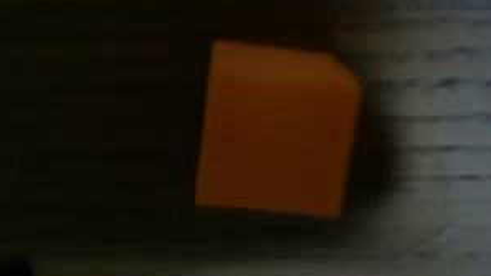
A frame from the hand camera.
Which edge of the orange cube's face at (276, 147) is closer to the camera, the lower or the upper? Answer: Upper
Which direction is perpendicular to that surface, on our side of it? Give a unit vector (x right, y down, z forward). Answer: x=0.04, y=0.33, z=-0.94
